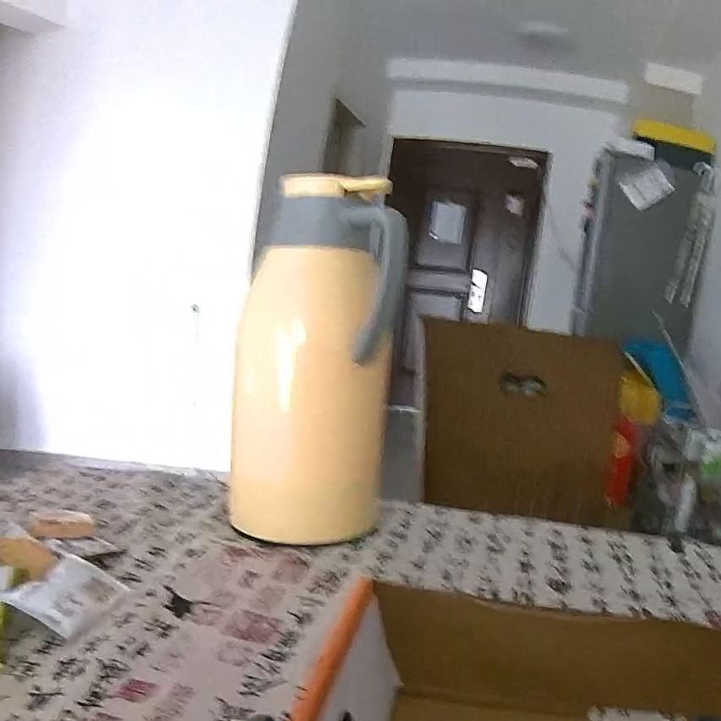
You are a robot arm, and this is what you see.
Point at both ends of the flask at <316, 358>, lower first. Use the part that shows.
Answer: <301, 546> and <343, 172>
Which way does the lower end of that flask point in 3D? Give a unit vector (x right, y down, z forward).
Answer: (-0.11, 0.99, 0.05)
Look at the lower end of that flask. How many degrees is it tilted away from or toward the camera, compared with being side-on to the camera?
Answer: 4° away
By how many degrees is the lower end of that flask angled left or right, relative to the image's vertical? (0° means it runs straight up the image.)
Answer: 6° left
